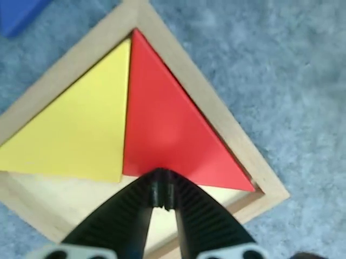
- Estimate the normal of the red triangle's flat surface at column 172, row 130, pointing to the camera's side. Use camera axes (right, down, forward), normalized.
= (-0.04, 0.40, -0.91)
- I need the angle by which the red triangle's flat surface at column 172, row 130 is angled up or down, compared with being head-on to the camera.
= 24 degrees down
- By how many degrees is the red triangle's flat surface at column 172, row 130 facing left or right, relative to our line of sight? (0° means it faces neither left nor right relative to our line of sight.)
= 3 degrees left
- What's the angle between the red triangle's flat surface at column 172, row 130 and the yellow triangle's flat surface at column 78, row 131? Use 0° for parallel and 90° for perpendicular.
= 3 degrees
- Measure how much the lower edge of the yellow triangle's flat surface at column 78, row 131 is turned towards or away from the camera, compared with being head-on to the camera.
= 24 degrees away from the camera
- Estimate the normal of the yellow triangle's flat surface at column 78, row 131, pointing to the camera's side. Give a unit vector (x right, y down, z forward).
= (-0.01, 0.37, -0.93)
